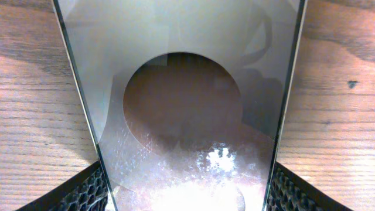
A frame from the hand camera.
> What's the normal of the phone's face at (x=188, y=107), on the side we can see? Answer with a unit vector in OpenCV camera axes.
(0.03, 0.39, -0.92)
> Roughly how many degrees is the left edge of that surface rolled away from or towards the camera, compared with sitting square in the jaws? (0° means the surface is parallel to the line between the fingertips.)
2° towards
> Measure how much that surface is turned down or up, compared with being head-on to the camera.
23° down
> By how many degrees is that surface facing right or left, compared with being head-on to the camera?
2° right
